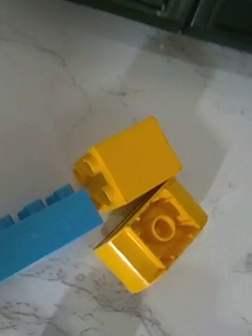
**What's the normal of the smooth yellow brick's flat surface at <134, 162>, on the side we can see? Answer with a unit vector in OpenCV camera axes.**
x=0.41, y=-0.24, z=-0.88

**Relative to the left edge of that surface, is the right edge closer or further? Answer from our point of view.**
Further.

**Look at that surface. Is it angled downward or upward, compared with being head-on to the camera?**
Up.

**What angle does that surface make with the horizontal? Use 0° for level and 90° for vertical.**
0 deg.

